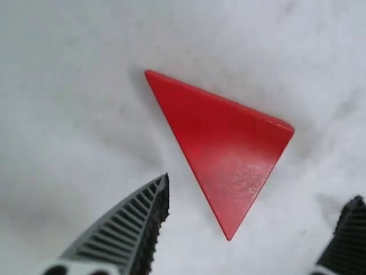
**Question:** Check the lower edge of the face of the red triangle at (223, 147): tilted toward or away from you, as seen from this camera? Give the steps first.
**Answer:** Normal (right, down, forward): (-0.01, 0.34, -0.94)
Result: Away from me.

